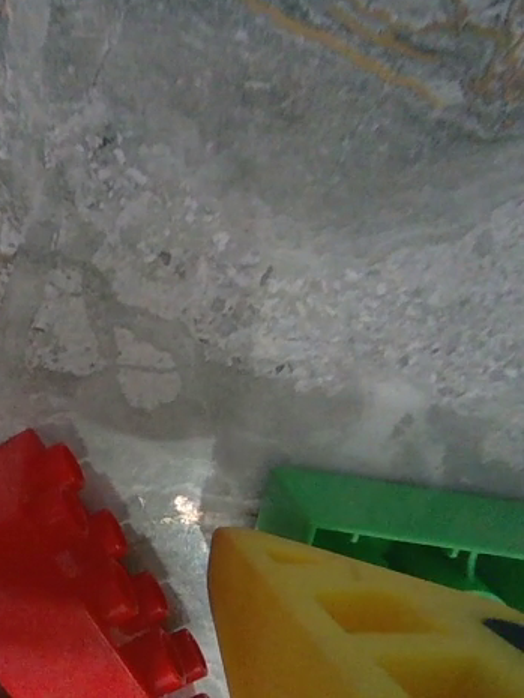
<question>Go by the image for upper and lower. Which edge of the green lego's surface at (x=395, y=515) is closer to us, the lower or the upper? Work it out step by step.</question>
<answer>Normal (right, down, forward): (0.23, -0.94, -0.23)
Result: Lower.</answer>
